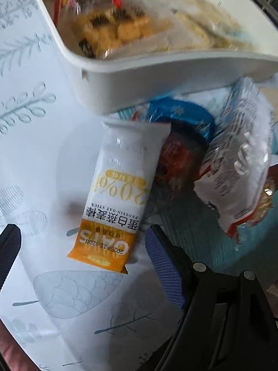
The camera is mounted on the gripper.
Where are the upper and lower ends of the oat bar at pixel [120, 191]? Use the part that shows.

[141, 114] and [95, 267]

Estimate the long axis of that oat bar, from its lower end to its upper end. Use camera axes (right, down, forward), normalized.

x=0.29, y=-0.95, z=-0.08

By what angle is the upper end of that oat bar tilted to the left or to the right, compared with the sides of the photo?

17° right.

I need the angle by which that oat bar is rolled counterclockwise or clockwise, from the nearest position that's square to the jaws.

14° CW.

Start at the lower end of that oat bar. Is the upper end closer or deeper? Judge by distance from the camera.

Closer.

